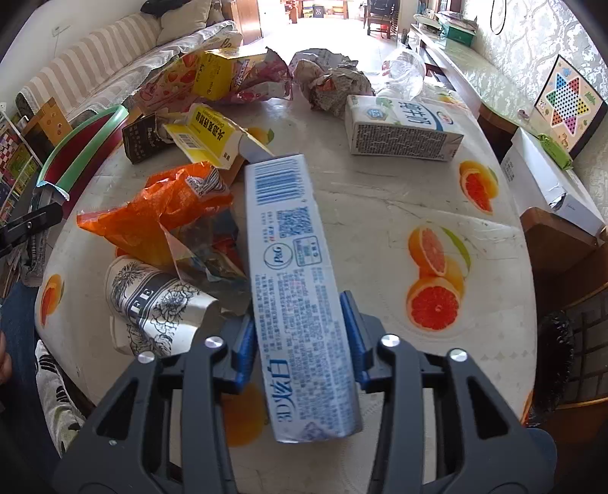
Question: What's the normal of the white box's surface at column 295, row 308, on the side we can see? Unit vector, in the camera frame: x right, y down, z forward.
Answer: (-0.07, -0.46, -0.88)

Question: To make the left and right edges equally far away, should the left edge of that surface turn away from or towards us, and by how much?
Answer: Turn it towards us by 6°

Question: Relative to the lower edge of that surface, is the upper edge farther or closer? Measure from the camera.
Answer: Farther

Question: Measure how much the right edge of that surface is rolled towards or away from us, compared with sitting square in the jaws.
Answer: Towards us by 4°

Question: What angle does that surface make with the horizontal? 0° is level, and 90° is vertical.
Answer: 1°

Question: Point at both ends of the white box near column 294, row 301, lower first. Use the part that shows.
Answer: column 319, row 441 and column 274, row 158

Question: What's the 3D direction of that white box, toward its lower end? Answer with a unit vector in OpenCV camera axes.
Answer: (0.16, 0.87, -0.47)

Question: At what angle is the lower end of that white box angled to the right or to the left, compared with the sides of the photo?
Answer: To the right by 9°

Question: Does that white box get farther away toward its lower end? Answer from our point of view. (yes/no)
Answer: No

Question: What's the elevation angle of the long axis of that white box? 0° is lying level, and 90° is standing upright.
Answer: 1°

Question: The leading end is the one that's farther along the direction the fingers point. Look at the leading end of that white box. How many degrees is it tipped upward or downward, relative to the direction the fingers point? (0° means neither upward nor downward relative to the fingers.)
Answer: Upward by 45°

